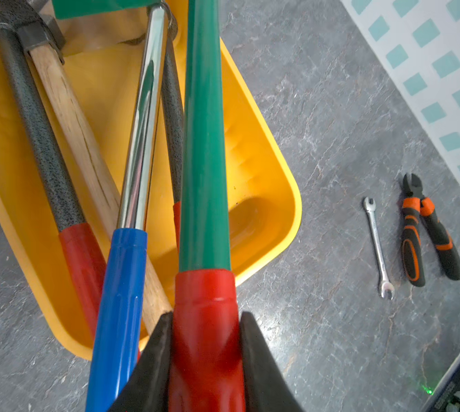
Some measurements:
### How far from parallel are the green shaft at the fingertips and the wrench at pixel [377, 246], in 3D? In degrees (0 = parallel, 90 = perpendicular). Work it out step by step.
Ends: upper [203, 0]; lower [204, 271]
Axis, lower to upper (right, down, forward): x=-0.05, y=-0.92, z=0.39
Other ends: upper [367, 197]; lower [388, 299]
Other axis, lower to upper: x=-0.12, y=-0.98, z=0.14
Result: 15°.

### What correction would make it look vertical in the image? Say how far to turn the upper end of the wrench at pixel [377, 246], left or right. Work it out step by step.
Ends: upper [367, 197]; lower [388, 299]
Result: Turn it 12° right.

